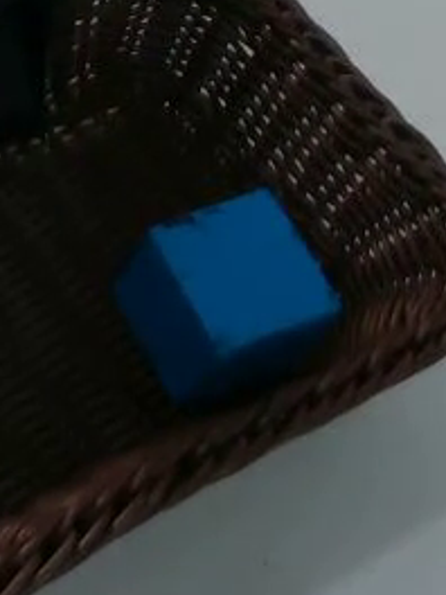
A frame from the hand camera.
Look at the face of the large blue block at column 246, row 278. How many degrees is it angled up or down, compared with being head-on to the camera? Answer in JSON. {"direction": "up", "degrees": 28}
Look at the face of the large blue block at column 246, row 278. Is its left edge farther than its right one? No
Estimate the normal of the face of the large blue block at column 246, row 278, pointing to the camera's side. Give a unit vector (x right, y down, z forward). [0.33, -0.42, -0.84]
